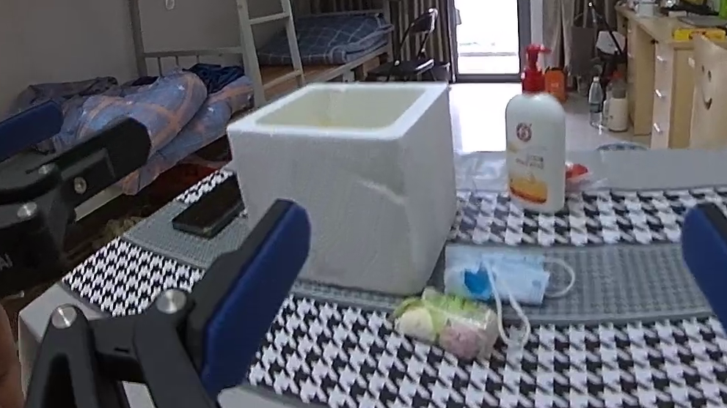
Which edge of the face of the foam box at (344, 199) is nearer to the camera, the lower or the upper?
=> the upper edge
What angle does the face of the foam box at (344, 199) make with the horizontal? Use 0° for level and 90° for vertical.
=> 89°
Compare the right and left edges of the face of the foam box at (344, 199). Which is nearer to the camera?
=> the right edge
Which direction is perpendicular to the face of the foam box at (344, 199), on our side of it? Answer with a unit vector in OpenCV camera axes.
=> x=-0.37, y=0.47, z=-0.80
